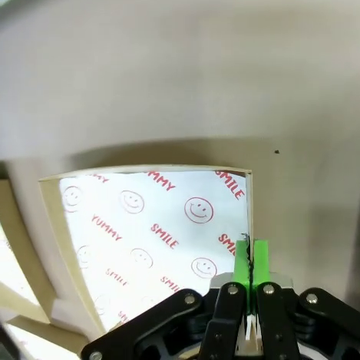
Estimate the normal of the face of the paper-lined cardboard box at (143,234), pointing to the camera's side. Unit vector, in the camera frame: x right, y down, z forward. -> x=-0.29, y=0.33, z=-0.90
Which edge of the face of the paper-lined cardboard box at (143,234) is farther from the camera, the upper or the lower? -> The lower edge
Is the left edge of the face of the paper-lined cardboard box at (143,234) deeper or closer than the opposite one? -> Deeper
